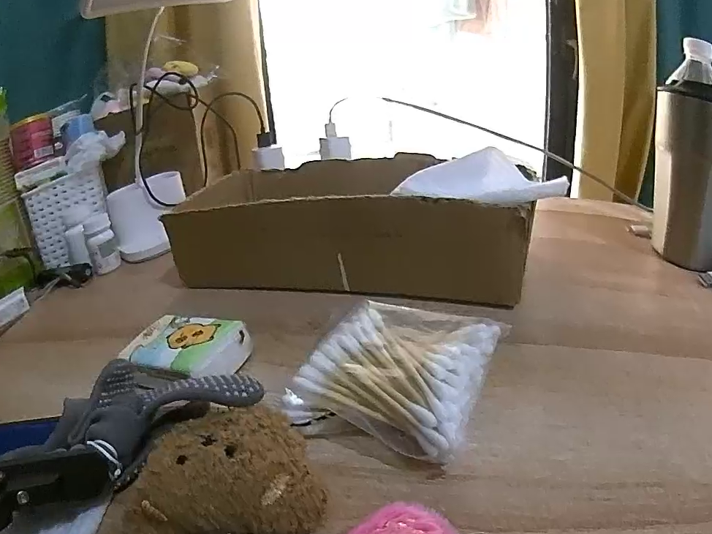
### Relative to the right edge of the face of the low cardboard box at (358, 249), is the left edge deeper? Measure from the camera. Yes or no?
Yes.

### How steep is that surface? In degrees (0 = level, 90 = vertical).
82°.

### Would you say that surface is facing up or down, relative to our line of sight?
Down.

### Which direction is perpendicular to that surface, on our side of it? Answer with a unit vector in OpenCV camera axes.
(-0.33, 0.53, -0.78)

